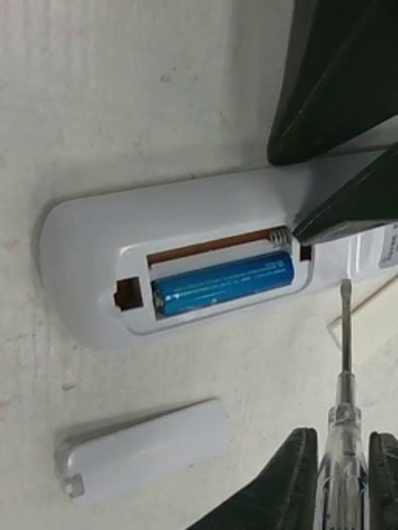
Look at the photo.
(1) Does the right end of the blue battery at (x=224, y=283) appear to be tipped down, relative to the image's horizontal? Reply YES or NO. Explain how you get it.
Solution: Ends: right (x=293, y=266); left (x=152, y=301)
Result: NO
